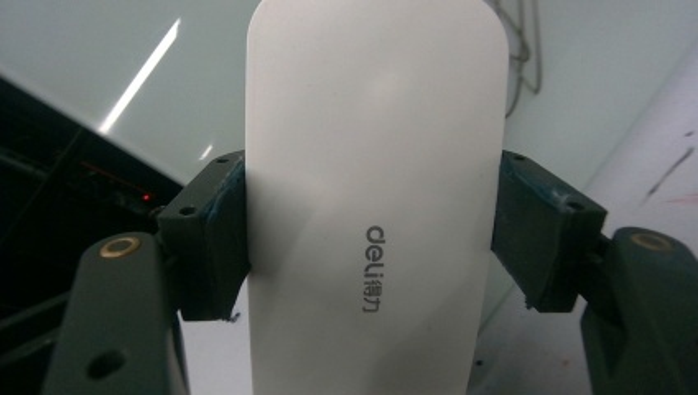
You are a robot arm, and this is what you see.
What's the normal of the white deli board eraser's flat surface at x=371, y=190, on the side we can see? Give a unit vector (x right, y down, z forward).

x=0.07, y=0.10, z=-0.99

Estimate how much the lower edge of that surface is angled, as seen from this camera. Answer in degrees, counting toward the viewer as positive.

-5

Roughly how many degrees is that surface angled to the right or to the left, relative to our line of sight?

7° to the right

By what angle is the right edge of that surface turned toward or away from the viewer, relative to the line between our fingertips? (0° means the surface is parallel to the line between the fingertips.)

4° away from the viewer

